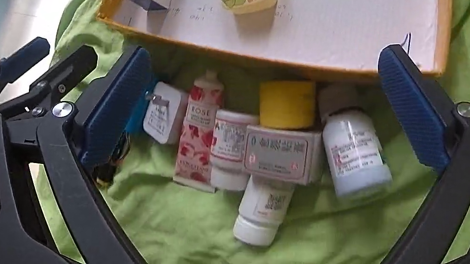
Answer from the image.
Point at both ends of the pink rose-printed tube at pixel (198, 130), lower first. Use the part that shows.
(189, 187) and (209, 71)
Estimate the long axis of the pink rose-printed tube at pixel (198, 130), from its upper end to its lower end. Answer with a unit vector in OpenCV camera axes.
(-0.18, 0.95, 0.27)
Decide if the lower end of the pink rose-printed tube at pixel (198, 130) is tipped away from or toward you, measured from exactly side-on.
away
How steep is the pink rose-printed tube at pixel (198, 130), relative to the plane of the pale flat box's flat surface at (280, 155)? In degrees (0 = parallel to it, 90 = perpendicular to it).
6°
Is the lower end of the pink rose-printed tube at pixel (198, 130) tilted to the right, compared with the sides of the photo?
no
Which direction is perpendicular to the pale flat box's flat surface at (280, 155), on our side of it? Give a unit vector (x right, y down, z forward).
(-0.51, 0.05, -0.86)
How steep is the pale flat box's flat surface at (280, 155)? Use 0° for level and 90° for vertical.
2°
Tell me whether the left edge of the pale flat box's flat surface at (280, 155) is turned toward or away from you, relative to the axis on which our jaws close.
away
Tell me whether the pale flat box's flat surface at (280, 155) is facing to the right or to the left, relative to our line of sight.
left
